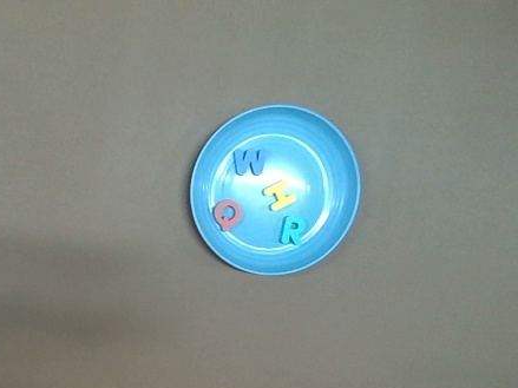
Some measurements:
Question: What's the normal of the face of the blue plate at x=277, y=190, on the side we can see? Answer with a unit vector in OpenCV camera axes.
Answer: (0.18, -0.03, -0.98)

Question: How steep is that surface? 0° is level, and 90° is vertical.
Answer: 1°

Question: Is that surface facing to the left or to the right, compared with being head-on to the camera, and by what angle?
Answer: To the right by 12°

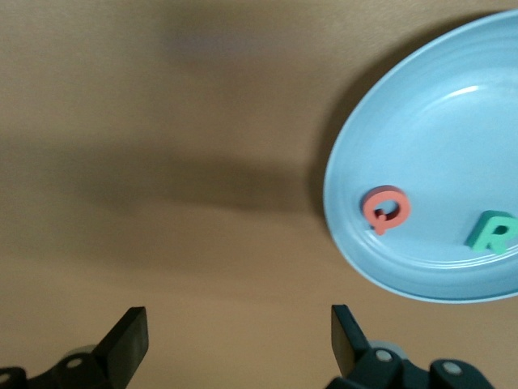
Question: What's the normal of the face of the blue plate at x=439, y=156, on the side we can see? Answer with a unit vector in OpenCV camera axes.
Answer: (-0.09, 0.47, -0.88)

